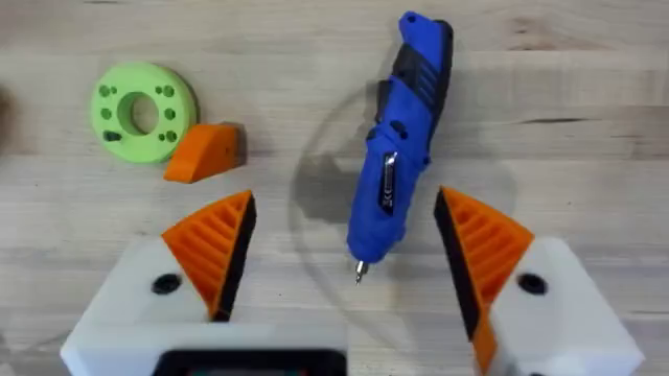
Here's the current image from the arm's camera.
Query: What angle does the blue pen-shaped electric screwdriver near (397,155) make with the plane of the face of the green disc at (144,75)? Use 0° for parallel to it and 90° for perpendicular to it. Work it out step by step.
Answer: Ends: upper (438,17); lower (358,283)
Axis, lower to upper (right, down, forward): [0.27, -0.95, -0.13]
Other normal: [-0.09, 0.17, -0.98]
Result: 3°
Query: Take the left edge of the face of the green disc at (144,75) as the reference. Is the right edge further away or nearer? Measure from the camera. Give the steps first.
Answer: Normal (right, down, forward): [-0.09, 0.17, -0.98]
Result: Nearer
